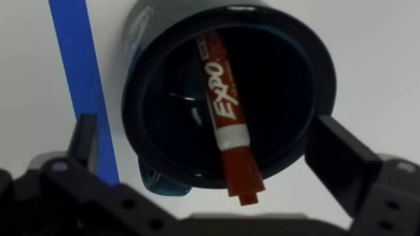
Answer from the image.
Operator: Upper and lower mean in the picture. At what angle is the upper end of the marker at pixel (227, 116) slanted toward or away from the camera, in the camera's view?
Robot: 10 deg away
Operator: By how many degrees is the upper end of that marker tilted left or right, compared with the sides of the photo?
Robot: 13 deg left
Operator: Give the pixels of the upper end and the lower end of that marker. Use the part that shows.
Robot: (208, 33) and (248, 204)
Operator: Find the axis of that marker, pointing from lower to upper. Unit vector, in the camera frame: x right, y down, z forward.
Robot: [-0.20, -0.97, 0.17]
